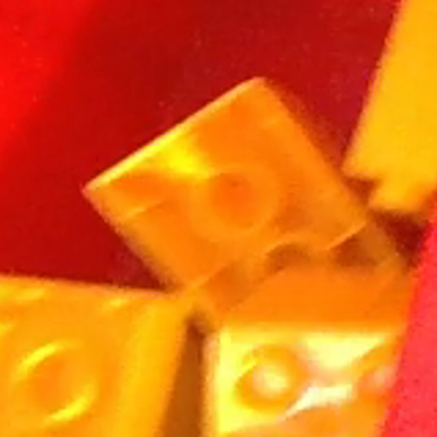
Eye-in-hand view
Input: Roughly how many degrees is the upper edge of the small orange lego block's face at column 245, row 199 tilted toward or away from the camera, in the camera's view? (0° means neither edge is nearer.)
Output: 0 degrees
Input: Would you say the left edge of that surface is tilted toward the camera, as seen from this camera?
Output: No
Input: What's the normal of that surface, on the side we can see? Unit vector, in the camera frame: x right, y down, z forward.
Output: (-0.39, 0.01, -0.92)
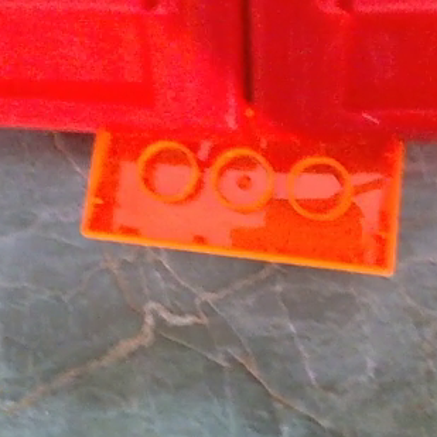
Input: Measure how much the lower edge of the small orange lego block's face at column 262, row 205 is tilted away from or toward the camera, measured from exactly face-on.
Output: 3 degrees away
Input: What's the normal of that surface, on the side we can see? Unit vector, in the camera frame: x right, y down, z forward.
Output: (-0.16, 0.07, -0.99)
